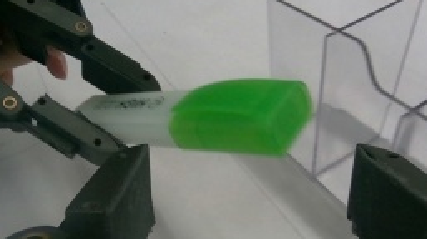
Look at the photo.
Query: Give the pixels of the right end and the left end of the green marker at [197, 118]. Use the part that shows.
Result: [311, 118] and [79, 119]
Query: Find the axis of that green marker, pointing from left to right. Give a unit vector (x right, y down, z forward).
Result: [0.76, 0.00, -0.65]
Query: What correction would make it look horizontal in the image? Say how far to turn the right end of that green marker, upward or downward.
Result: 0°
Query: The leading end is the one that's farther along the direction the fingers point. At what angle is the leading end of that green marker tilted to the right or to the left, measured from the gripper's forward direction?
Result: Left by 51°
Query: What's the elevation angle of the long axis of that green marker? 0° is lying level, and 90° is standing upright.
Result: 20°
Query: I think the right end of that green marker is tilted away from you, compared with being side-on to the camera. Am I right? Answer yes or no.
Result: No
